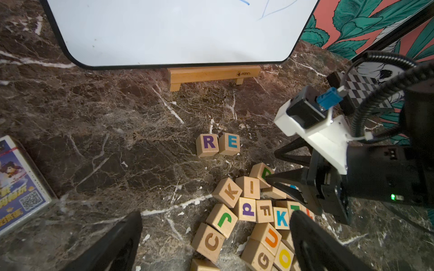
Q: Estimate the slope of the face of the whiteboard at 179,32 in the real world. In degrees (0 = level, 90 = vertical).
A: 68°
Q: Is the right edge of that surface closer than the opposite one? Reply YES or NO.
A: NO
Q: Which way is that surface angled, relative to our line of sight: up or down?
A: Down
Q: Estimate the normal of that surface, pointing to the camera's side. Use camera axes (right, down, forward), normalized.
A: (0.48, 0.71, -0.52)
